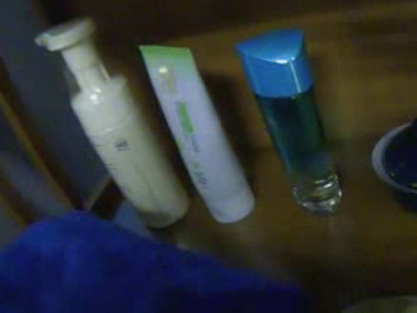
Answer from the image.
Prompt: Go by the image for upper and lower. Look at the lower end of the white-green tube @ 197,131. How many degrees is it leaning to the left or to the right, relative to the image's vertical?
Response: 24° right

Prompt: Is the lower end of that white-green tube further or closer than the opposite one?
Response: Further

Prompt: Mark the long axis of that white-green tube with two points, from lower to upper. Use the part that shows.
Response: 239,219 and 160,40

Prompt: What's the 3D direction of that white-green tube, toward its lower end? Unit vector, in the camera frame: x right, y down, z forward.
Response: x=0.34, y=0.83, z=0.44

